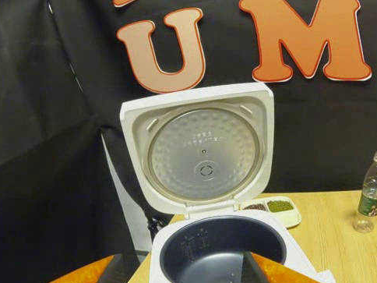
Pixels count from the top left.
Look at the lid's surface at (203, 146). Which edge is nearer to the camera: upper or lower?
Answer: The upper edge.
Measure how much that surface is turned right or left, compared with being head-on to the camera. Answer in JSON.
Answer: {"direction": "right", "degrees": 6}
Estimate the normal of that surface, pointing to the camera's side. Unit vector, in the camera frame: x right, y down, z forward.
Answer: x=0.04, y=0.48, z=-0.87
